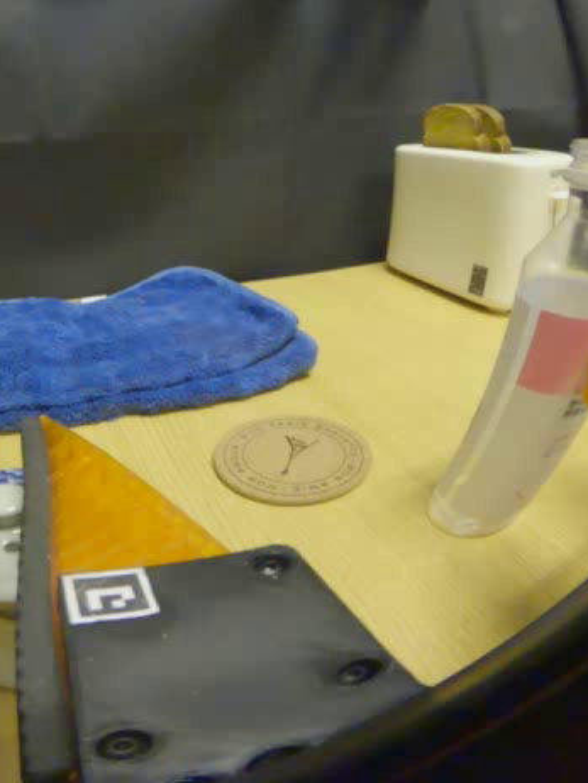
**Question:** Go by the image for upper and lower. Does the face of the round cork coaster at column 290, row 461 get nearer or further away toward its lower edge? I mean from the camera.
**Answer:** Nearer.

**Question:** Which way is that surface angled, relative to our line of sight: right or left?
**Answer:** Right.

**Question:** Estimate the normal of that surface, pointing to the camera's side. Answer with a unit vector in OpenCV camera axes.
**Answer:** (0.09, -0.86, -0.51)

